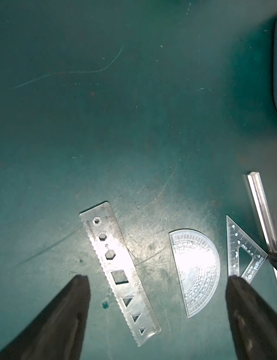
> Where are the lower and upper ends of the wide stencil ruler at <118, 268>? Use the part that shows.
<149, 339> and <92, 207>
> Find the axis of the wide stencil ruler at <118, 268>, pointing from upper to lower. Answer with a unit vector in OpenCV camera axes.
[0.36, 0.92, 0.18]
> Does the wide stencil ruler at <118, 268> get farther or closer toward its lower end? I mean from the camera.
farther
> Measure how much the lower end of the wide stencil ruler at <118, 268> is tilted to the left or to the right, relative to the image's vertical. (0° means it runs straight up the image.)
23° right
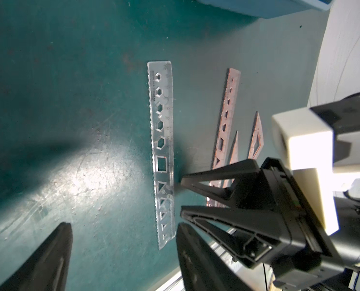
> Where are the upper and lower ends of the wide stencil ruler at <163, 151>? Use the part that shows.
<160, 60> and <166, 249>
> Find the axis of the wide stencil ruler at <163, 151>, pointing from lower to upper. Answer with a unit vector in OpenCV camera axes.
[0.00, -0.94, -0.33]
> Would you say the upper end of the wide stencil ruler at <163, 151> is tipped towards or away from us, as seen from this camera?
towards
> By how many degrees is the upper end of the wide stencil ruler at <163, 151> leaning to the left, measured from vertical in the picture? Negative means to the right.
2
